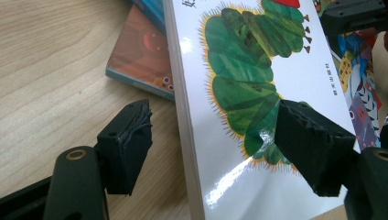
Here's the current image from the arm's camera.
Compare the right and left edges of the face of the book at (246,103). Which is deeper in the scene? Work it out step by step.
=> Normal (right, down, forward): (0.39, -0.23, -0.89)
Result: The right edge
